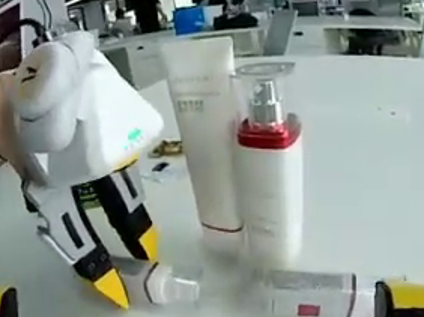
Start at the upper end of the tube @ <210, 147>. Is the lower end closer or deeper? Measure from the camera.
deeper

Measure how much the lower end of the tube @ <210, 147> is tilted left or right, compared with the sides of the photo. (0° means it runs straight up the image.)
8° right

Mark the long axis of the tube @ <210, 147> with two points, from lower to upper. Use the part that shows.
<224, 257> and <194, 37>

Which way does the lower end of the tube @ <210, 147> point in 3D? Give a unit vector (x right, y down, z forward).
[0.12, 0.91, 0.39]

